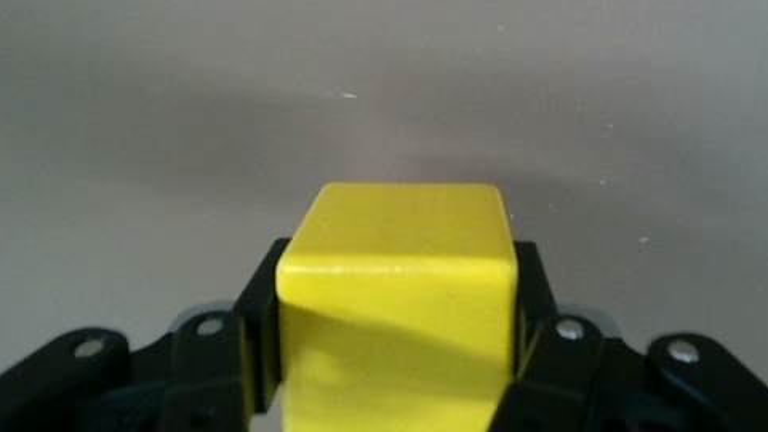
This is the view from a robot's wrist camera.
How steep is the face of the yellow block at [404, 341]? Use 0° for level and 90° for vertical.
4°.
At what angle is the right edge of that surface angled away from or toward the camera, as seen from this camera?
3° toward.
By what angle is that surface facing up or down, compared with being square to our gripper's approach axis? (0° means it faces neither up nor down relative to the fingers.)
1° down.
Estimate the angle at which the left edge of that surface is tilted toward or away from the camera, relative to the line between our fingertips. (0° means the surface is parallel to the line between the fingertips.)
1° toward.
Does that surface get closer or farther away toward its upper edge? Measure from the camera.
Closer.
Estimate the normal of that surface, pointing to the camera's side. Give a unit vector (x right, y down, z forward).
[-0.07, 0.38, -0.92]
